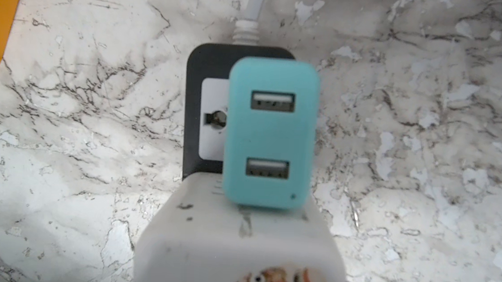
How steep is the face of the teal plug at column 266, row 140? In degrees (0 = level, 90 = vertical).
3 deg
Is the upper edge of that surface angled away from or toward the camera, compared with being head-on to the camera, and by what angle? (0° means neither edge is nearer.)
Toward by 10 deg
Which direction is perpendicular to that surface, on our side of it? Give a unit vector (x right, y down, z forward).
[-0.05, 0.17, -0.98]
